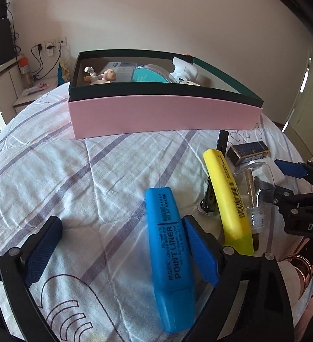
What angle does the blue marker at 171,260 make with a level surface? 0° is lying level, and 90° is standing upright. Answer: 7°
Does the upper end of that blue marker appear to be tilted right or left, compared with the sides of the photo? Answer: Left
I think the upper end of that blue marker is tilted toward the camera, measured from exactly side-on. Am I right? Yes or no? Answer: No
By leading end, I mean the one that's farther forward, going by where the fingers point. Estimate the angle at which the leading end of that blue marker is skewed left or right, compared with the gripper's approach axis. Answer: Left by 2°
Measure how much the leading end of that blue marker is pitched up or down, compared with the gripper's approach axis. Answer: Up by 30°
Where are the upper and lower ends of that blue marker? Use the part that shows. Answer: 156,187 and 180,331
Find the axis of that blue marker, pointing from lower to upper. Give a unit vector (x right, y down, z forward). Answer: [-0.19, -0.70, 0.69]
